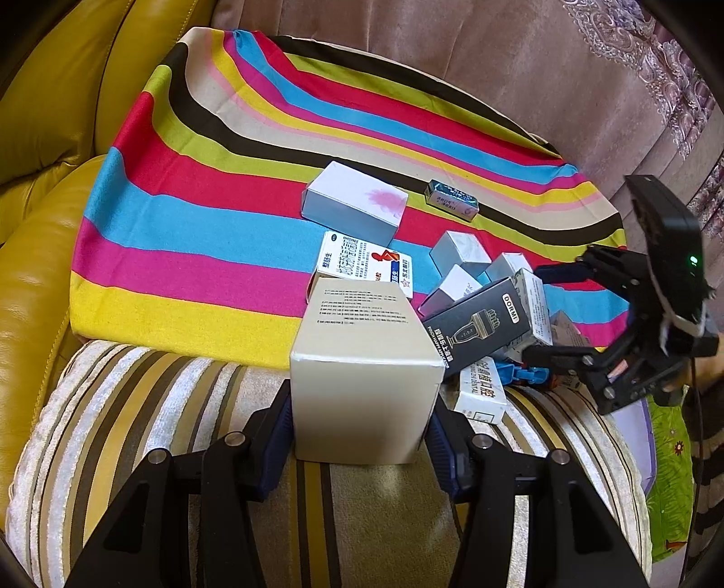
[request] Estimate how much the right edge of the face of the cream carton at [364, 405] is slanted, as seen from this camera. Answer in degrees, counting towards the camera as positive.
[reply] -3
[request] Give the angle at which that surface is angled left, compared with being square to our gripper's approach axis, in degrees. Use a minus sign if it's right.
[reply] -1
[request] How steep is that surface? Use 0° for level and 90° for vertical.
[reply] 54°.
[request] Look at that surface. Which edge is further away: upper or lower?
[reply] The lower edge.
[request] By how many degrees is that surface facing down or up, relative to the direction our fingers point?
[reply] Down by 4°.
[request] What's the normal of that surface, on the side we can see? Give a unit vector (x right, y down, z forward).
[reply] x=0.04, y=0.27, z=-0.96
